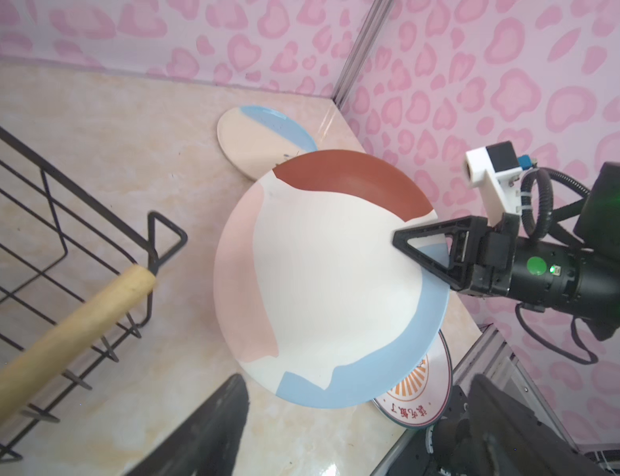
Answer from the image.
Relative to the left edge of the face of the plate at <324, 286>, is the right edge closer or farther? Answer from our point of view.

Closer

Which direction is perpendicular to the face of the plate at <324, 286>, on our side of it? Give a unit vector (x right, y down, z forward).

x=-0.21, y=-0.21, z=-0.95

